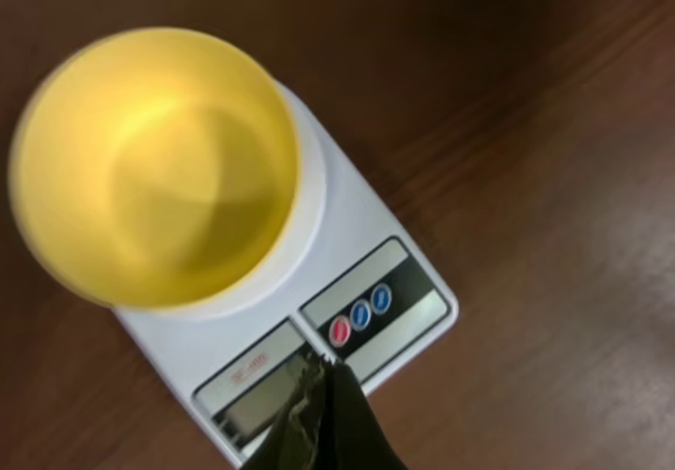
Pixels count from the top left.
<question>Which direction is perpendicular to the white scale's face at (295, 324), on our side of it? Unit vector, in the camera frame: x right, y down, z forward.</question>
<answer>(0.07, -0.03, -1.00)</answer>
